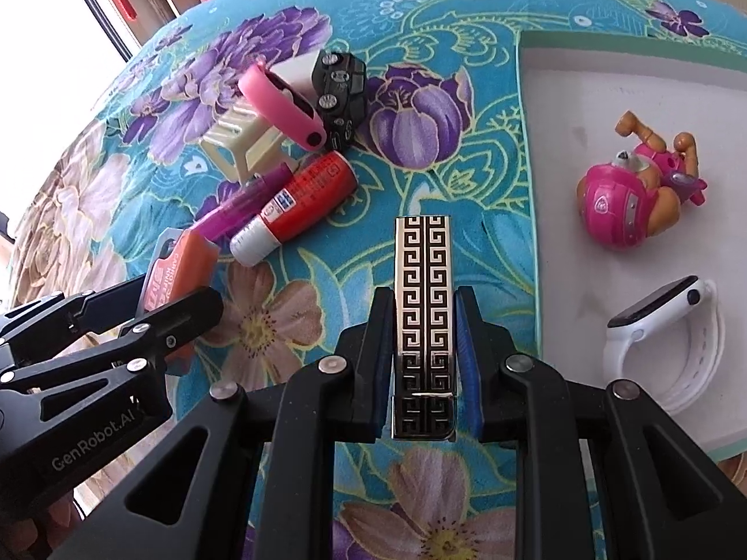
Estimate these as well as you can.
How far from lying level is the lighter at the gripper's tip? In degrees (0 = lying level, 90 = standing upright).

3°

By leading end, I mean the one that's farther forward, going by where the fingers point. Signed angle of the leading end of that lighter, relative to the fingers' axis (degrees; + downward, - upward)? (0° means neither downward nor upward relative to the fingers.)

-48

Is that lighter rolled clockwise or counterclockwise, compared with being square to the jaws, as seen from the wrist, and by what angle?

1° CW

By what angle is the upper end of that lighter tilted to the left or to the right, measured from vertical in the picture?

1° right

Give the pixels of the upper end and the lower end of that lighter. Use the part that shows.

(x=425, y=214) and (x=422, y=441)

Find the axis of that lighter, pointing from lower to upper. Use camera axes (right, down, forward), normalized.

(0.06, -0.97, 0.25)

